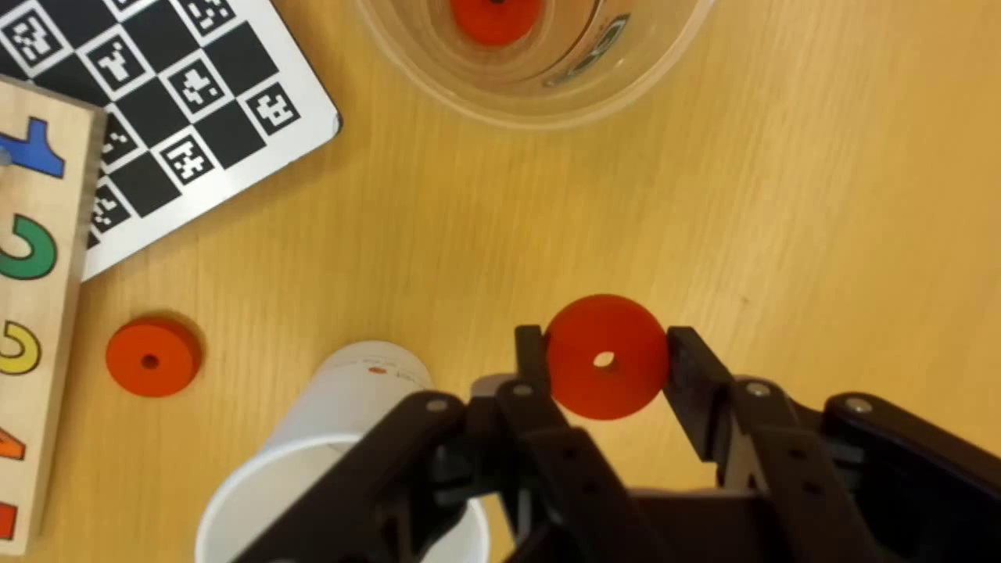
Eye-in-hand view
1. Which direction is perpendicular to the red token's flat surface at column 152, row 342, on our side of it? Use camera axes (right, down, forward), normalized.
x=0.14, y=0.30, z=-0.95
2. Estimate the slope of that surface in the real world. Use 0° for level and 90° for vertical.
0°
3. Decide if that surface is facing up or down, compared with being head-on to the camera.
down
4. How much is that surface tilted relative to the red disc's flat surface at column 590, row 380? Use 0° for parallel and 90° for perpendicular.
12°
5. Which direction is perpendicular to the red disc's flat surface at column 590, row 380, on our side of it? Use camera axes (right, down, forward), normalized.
x=0.03, y=0.13, z=-0.99
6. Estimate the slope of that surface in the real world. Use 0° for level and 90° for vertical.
12°
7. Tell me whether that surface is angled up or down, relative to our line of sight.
down
